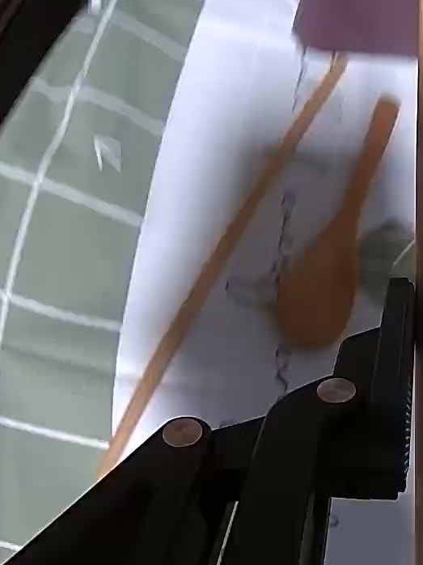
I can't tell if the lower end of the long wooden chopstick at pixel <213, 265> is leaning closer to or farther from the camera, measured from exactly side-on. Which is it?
closer
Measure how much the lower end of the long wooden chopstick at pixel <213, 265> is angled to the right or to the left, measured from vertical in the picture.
left by 30 degrees
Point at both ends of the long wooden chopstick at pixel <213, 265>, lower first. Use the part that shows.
<102, 479> and <346, 58>
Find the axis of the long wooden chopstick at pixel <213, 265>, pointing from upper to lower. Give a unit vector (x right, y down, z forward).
(-0.49, 0.82, -0.30)
